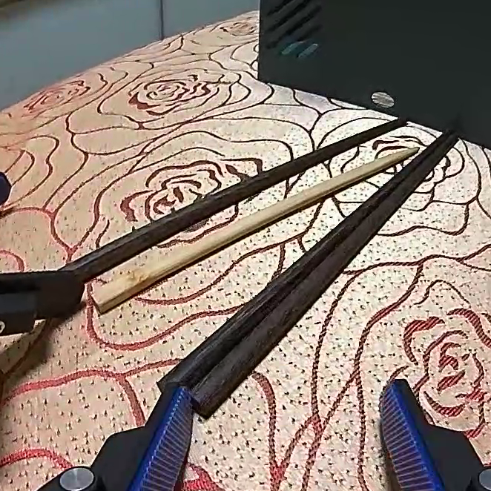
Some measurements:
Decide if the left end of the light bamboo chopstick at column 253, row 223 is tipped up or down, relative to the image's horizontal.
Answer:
Down.
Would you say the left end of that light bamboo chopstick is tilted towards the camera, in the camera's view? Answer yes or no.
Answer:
Yes.
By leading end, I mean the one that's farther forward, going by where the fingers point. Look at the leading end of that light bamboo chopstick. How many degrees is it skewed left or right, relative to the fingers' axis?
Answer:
Right by 50 deg.
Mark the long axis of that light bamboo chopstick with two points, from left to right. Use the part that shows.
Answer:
column 93, row 302 and column 416, row 149
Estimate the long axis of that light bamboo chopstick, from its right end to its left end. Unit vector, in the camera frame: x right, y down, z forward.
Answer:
x=-0.78, y=0.39, z=-0.48
